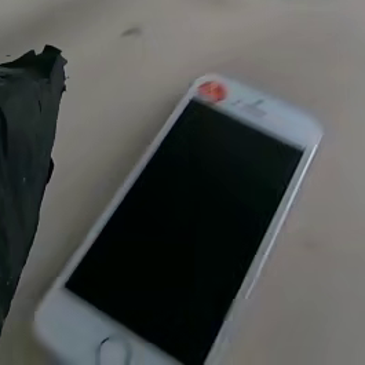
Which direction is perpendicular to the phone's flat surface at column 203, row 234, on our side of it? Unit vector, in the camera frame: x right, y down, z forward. [0.03, -0.46, -0.89]
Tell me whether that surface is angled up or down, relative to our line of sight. up
